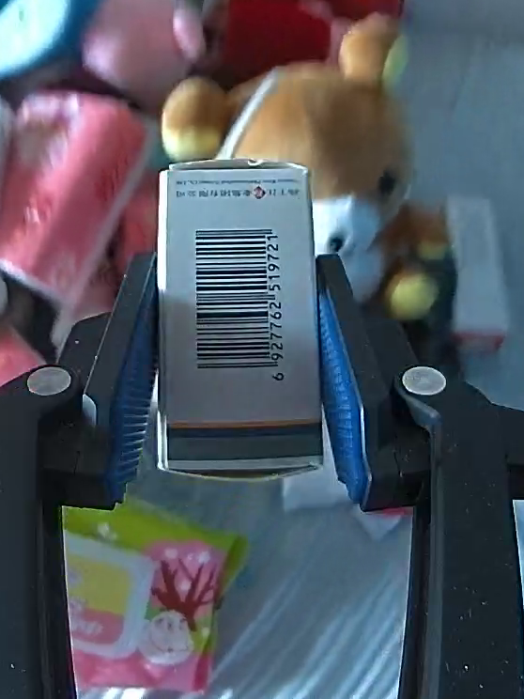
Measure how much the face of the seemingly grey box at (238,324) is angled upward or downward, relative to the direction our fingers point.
40° upward
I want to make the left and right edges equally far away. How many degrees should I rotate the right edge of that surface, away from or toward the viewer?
turn it 3° away from the viewer
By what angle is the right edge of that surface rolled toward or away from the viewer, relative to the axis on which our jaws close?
4° toward the viewer
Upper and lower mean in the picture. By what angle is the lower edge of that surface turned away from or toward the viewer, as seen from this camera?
5° toward the viewer
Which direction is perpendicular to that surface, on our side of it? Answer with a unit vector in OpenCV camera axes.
x=-0.02, y=-0.05, z=-1.00
